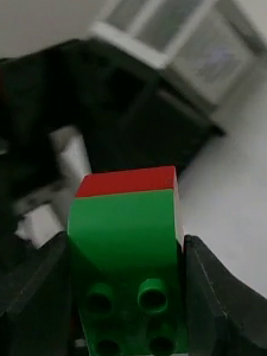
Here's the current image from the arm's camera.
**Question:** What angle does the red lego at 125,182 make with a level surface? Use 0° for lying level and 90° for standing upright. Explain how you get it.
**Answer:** Ends: left 74,186; right 176,177
Axis, right to left (right, down, forward): [-1.00, 0.09, 0.03]
Up: [-0.65, -0.41, -0.63]
Result: 36 degrees

